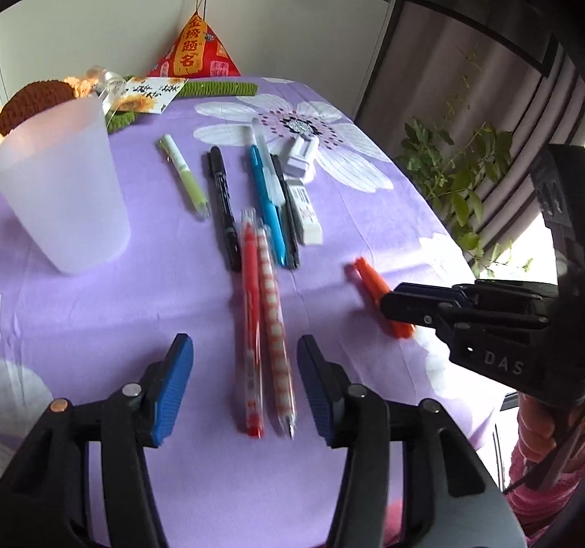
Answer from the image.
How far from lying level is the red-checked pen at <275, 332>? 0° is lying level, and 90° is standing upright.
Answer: 2 degrees
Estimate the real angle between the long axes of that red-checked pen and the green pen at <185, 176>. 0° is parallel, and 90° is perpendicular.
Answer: 22 degrees
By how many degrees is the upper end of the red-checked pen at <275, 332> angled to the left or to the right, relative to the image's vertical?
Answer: to the left by 8 degrees
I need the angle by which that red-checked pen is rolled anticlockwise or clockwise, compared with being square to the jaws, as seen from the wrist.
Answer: anticlockwise by 8 degrees
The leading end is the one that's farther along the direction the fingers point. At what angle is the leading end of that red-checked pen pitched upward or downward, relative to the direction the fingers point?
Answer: upward by 47 degrees
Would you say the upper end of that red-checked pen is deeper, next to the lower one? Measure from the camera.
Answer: yes
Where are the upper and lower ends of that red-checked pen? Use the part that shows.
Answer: <259, 225> and <289, 438>
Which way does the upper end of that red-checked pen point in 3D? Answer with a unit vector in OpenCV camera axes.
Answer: (-0.18, -0.88, 0.44)
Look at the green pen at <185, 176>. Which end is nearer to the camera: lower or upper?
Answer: the lower end
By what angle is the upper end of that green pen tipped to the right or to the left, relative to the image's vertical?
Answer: to the left by 29 degrees
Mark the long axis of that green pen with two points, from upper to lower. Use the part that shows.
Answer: <163, 135> and <208, 217>
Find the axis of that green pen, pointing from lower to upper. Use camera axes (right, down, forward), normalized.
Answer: (-0.52, -0.79, 0.32)
